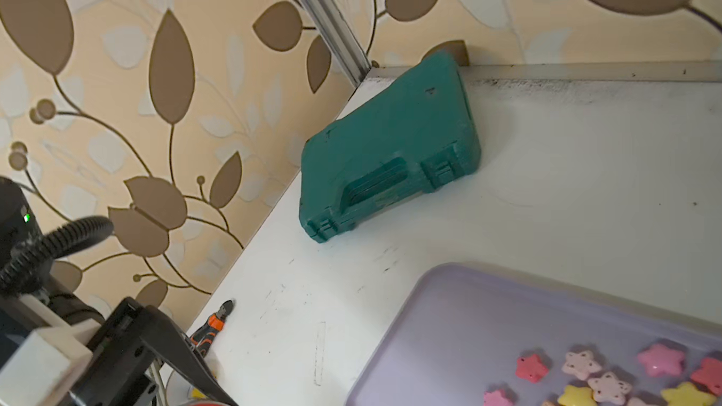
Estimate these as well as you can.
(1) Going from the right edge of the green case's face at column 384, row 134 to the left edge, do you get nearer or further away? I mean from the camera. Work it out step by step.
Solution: Normal (right, down, forward): [-0.48, -0.55, -0.68]
Result: further away
